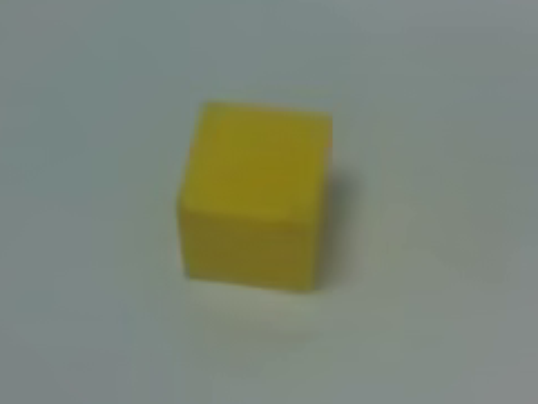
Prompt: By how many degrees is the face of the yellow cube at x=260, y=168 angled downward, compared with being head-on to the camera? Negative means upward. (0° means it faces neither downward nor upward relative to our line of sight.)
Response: -34

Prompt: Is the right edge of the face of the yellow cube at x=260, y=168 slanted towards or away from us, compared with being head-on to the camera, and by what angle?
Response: 1 deg towards

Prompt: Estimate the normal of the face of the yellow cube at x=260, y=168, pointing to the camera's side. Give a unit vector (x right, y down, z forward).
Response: x=0.00, y=-0.54, z=-0.84

